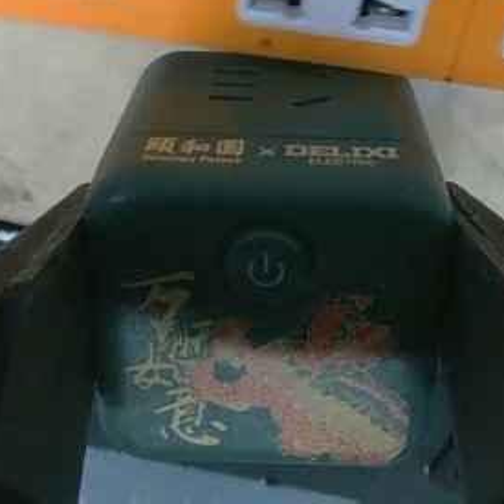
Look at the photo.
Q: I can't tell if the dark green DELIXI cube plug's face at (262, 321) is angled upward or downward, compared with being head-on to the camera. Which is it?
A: Downward
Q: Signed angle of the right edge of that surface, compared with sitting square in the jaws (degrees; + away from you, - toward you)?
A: 1
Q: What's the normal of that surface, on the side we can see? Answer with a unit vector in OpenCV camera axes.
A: [-0.02, 0.48, -0.88]
